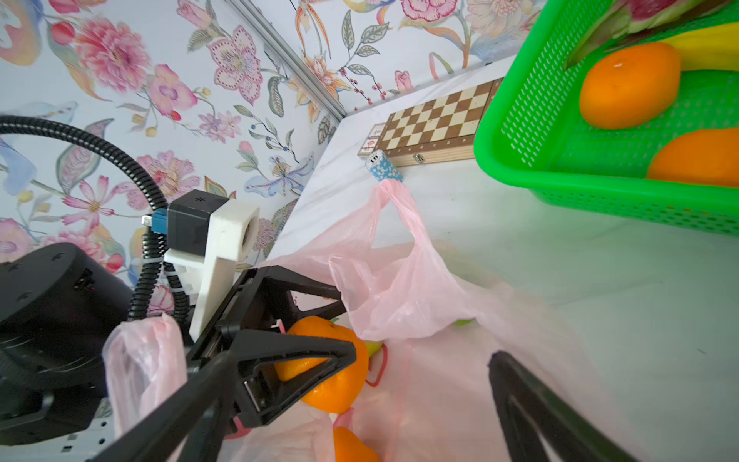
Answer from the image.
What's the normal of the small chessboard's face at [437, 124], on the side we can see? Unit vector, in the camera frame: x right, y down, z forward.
(-0.62, -0.47, -0.63)
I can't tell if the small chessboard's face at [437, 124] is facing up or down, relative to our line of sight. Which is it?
up
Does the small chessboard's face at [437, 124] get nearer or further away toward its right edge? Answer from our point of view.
nearer
